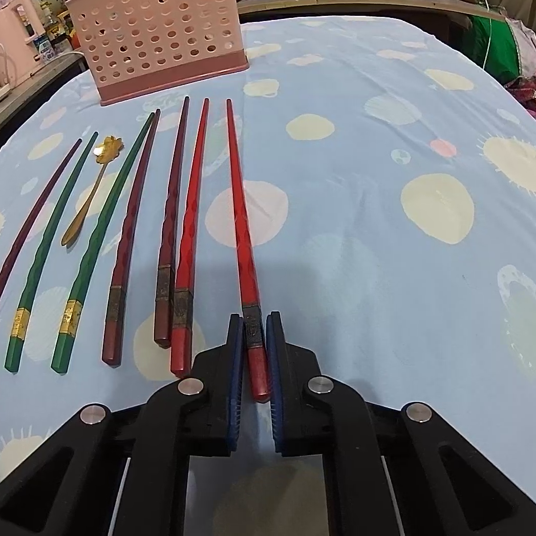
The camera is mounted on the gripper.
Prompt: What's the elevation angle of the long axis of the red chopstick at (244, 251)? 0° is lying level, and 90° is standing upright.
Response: 2°.

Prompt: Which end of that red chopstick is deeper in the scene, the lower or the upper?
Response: Upper.

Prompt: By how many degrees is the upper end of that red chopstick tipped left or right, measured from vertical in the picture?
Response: Left by 6°.

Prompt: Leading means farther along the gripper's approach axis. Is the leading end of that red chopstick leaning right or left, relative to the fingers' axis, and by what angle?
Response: Left by 7°.

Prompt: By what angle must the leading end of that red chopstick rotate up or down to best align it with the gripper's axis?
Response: Turn it down by 34°.

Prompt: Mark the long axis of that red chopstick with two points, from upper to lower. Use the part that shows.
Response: (229, 99) and (261, 402)

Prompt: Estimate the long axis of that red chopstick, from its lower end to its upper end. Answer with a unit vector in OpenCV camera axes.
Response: [-0.13, -0.80, 0.59]

